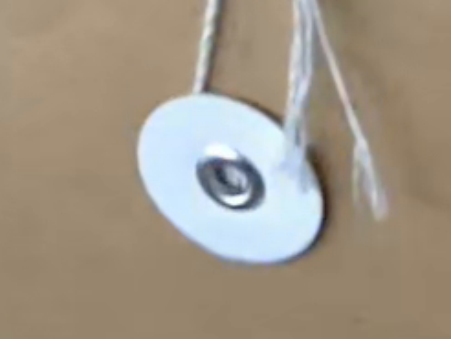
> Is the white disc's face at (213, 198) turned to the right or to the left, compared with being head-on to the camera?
left
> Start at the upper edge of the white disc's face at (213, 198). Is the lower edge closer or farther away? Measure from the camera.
farther away
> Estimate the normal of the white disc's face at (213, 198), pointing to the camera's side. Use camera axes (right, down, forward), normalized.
[-0.53, 0.53, -0.67]
